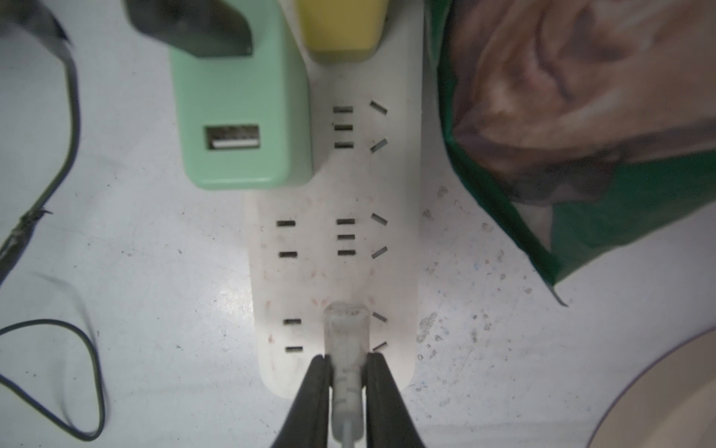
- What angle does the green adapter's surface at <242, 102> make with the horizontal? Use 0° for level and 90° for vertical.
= 4°
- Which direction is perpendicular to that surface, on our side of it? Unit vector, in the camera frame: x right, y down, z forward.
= [0.11, 0.16, -0.98]
